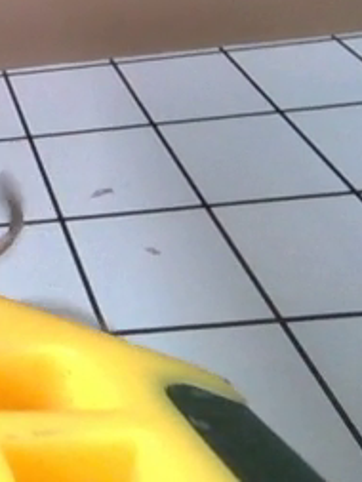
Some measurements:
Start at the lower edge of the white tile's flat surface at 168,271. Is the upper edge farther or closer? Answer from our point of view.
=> Farther.
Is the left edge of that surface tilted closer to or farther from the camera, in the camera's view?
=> Closer.
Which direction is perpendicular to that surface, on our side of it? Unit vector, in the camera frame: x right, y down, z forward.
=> (0.12, -0.73, -0.67)
